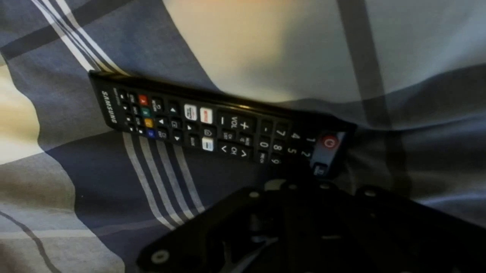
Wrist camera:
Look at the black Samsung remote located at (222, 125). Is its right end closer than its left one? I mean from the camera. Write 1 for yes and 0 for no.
1
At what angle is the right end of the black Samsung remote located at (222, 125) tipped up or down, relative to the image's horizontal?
Down by 13°.
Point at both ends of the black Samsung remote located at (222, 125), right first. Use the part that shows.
(348, 154) and (85, 94)
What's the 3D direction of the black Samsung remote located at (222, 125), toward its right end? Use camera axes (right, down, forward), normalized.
(0.92, 0.22, -0.31)
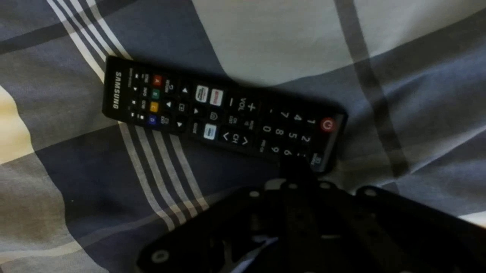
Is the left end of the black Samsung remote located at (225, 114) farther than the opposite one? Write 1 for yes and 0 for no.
1
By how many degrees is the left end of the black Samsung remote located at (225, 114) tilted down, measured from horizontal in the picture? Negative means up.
-13
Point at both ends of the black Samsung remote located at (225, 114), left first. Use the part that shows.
(101, 86) and (341, 140)
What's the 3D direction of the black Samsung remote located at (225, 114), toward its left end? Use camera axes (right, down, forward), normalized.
(-0.97, -0.22, 0.11)
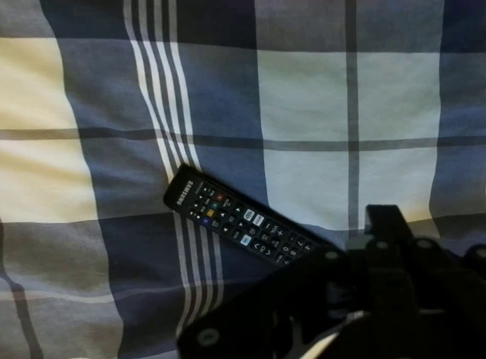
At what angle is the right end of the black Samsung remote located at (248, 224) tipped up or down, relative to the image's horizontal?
Down by 26°.
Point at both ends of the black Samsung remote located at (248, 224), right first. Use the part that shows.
(324, 261) and (168, 185)
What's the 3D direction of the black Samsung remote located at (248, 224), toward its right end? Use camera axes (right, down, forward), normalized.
(0.89, 0.46, -0.01)
